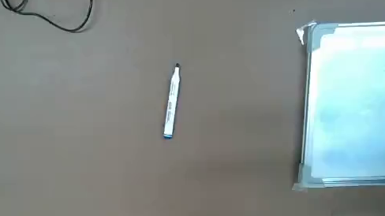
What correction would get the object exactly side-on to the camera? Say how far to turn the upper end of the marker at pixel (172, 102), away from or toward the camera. Turn it toward the camera by 1 degree.
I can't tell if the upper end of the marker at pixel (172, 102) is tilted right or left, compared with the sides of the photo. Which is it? Right.
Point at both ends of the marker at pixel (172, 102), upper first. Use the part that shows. (177, 64) and (167, 138)
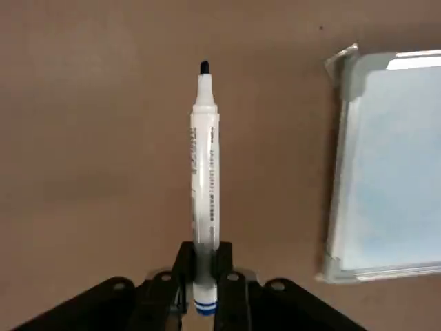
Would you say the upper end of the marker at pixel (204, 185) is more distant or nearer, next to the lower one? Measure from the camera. Nearer.
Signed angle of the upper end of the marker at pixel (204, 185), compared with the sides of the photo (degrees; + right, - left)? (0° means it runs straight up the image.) 0
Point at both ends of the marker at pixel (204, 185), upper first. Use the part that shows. (205, 61) and (204, 315)
